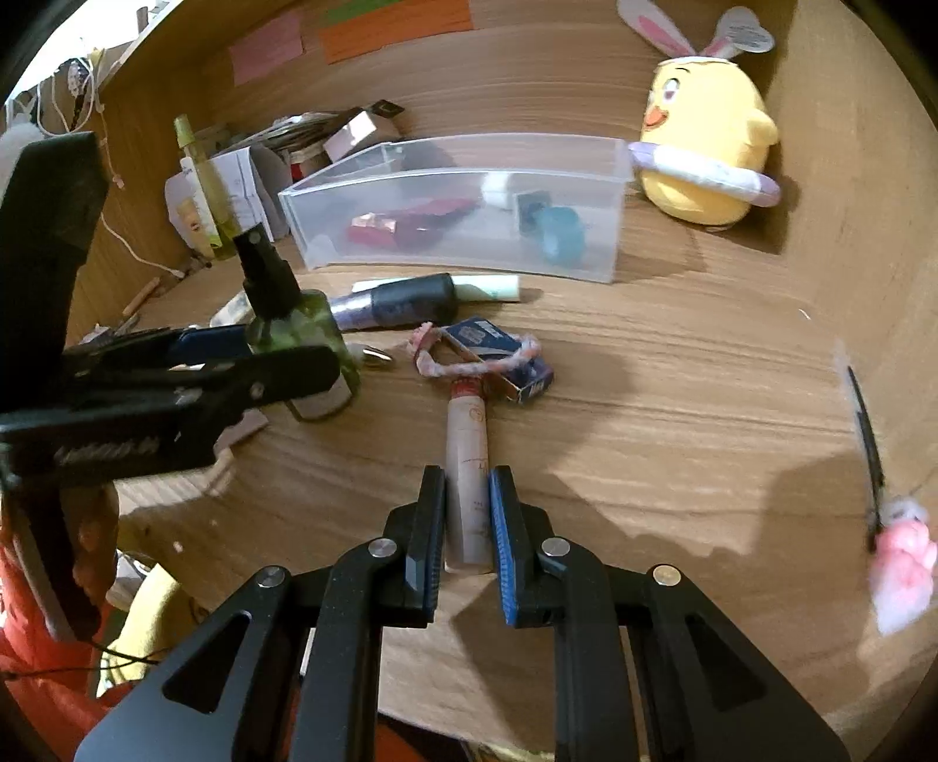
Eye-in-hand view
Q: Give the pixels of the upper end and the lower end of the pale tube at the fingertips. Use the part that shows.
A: (465, 378) and (469, 573)
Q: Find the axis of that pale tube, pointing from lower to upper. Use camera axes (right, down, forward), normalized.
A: (-0.02, -0.67, 0.74)
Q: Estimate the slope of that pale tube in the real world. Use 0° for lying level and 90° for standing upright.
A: 4°
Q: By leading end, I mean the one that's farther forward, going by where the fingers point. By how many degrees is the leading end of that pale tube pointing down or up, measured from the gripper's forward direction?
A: 28° up
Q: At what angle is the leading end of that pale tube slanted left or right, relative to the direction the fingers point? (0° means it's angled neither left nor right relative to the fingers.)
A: 1° left
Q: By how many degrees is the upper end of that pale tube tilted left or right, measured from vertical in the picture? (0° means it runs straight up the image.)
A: 1° left
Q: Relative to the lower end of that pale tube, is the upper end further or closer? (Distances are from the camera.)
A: further
